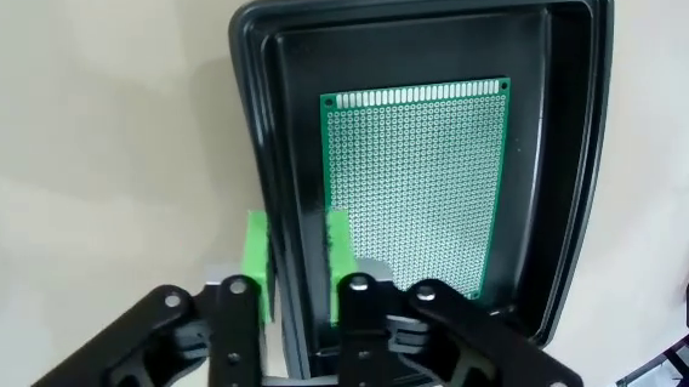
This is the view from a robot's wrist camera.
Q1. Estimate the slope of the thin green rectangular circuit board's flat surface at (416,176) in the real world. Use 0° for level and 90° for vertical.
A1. 1°

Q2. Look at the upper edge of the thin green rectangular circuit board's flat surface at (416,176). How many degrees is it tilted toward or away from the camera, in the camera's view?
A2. 29° toward

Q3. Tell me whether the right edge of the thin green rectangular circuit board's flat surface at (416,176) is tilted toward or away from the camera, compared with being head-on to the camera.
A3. Away

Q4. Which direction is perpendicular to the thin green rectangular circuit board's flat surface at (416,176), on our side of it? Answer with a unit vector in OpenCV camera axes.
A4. (0.19, 0.49, -0.85)

